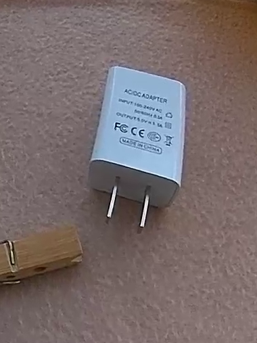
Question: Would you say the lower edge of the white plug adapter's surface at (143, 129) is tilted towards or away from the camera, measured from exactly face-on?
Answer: towards

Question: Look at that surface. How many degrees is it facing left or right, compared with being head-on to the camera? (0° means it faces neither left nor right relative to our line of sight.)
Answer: 13° right

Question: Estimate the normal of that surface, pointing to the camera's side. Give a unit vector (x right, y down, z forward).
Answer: [0.16, -0.48, -0.86]

